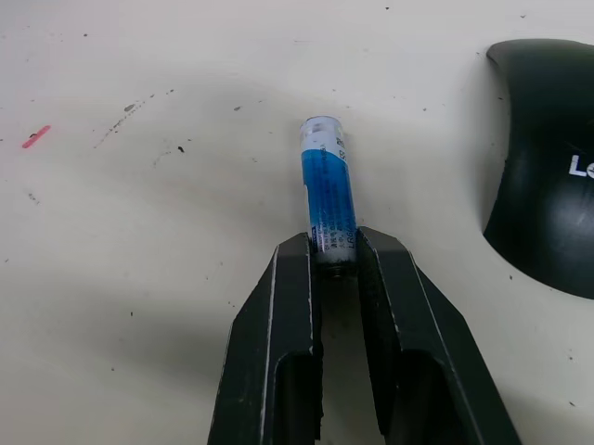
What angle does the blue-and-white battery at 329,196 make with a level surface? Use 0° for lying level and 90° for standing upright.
1 degree
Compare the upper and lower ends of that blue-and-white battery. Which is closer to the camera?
lower
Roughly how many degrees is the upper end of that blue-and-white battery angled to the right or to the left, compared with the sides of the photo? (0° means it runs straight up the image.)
left by 6 degrees
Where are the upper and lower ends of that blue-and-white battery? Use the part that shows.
321,116 and 336,275
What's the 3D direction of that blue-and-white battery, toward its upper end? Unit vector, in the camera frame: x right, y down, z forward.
[-0.03, -0.86, 0.52]
